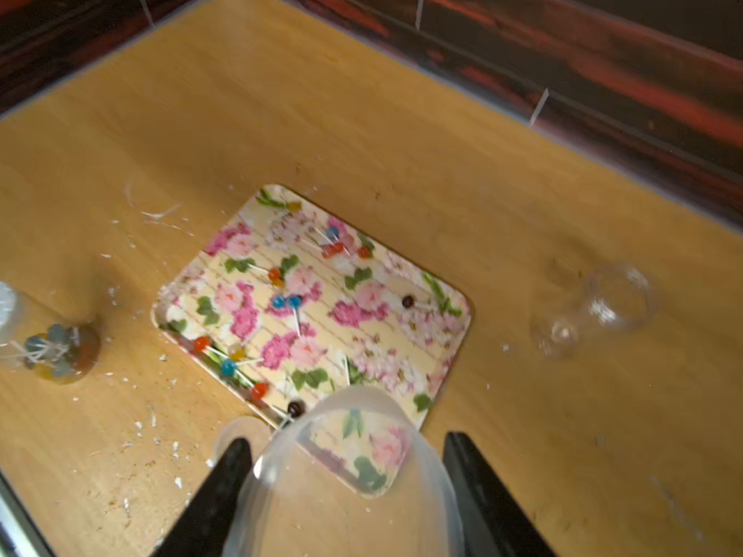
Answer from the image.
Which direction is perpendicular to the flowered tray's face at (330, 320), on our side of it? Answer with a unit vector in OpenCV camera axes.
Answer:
(0.09, -0.43, -0.90)
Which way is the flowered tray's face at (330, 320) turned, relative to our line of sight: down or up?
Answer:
up
